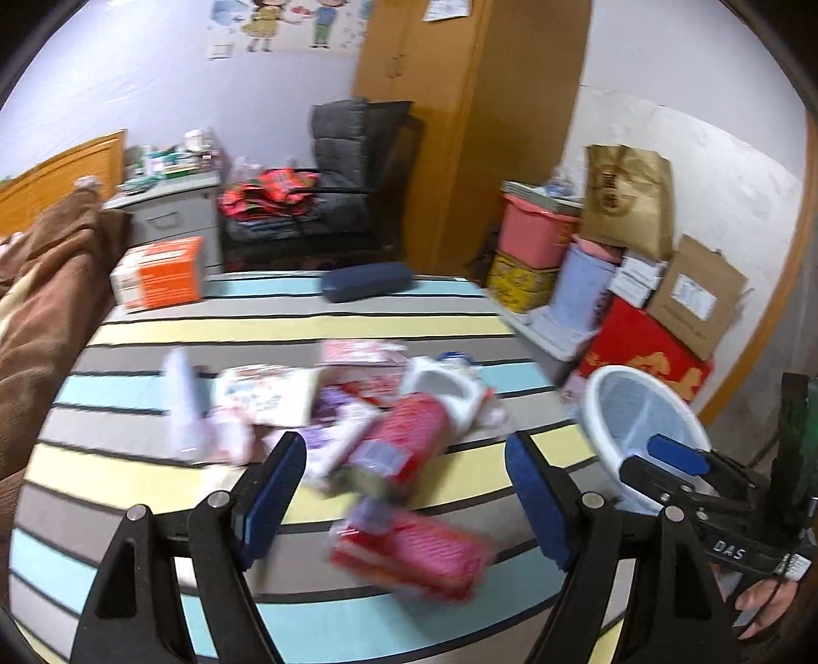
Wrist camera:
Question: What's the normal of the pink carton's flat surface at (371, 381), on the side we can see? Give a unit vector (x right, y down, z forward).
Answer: [0.15, 0.55, -0.82]

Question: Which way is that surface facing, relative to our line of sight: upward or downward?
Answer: down

